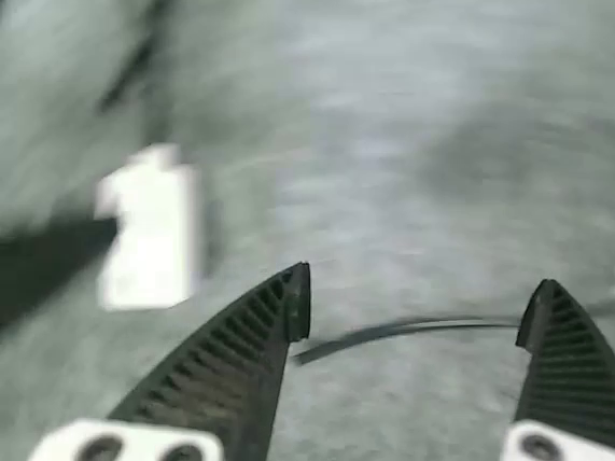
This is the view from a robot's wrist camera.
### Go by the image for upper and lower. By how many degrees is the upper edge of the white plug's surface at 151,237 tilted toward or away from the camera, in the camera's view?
12 degrees toward

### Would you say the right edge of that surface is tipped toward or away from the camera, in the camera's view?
toward

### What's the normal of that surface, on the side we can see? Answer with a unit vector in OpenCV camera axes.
x=-0.12, y=0.18, z=-0.98

